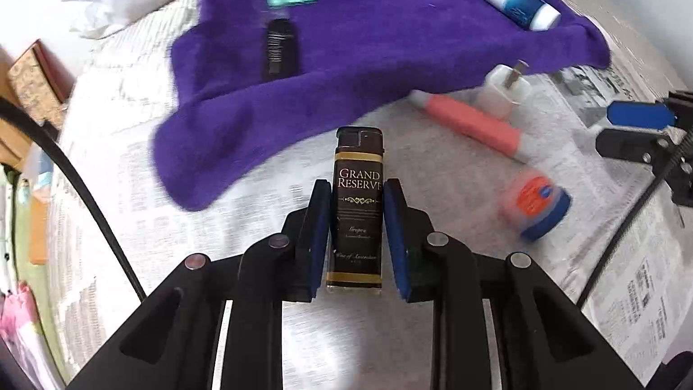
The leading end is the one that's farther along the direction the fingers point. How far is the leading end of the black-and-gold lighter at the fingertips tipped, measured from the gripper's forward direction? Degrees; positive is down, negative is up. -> -42
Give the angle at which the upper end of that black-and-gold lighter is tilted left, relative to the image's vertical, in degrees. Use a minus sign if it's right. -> -2
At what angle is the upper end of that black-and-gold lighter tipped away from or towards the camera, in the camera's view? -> 15 deg away from the camera
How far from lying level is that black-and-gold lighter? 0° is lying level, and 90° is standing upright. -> 3 deg
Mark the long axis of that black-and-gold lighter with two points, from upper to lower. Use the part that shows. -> 360,126 and 354,288
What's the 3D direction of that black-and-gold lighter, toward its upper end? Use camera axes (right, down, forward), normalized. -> [0.05, -0.96, 0.28]
